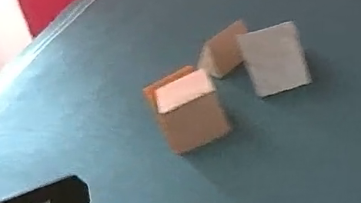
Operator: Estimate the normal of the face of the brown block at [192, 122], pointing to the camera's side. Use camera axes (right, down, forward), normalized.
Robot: [0.11, 0.47, -0.88]
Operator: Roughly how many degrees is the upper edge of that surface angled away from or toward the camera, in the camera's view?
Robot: toward by 31°
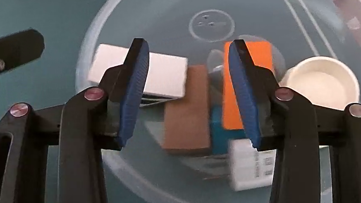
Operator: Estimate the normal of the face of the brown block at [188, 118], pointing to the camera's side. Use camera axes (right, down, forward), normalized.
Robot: [-0.11, -0.39, -0.91]
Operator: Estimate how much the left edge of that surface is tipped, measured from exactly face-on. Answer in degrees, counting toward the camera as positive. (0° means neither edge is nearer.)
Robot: -5
